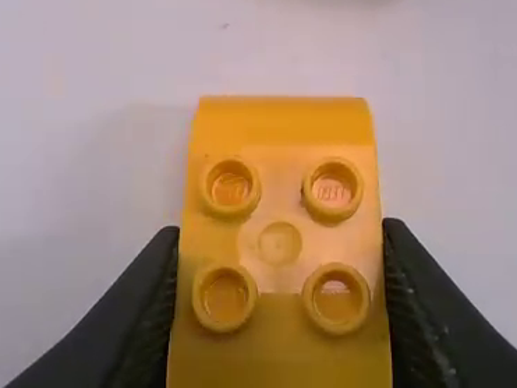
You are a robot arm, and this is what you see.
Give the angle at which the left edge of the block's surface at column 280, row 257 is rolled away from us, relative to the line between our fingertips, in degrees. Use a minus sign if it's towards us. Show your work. Normal (right, down, forward): [-0.02, -0.21, -0.98]
Line between the fingertips: [1.00, 0.00, -0.04]
Result: -1
